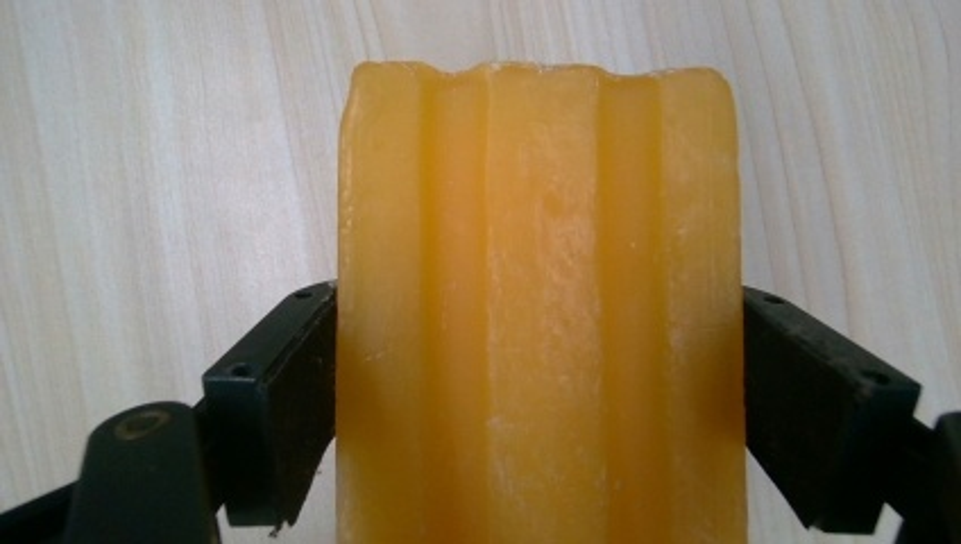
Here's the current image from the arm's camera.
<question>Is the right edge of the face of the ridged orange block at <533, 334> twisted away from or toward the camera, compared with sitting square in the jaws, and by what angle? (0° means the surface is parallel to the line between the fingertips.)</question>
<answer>2 degrees toward</answer>
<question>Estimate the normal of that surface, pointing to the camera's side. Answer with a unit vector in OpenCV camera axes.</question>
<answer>(-0.02, -0.04, -1.00)</answer>
